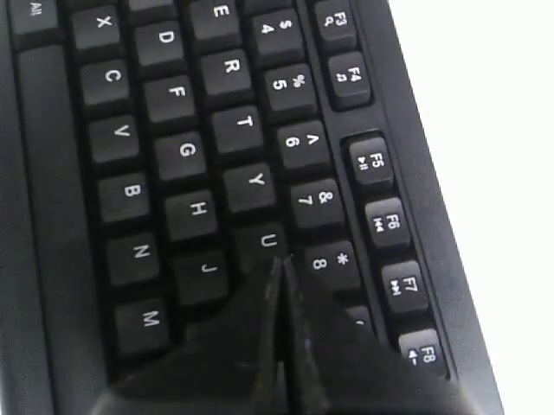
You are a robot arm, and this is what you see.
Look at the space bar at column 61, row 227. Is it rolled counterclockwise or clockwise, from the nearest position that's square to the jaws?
Counterclockwise
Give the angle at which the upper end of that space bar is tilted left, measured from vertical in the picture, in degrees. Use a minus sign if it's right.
7
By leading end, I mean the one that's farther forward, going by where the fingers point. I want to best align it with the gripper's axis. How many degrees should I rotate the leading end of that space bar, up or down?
Turn it down by 60 degrees
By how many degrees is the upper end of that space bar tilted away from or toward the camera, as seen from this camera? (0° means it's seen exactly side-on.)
Away from the camera by 10 degrees
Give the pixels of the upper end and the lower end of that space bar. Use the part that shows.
column 38, row 45 and column 84, row 413
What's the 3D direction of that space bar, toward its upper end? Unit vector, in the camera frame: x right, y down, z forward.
(-0.20, -0.97, 0.12)
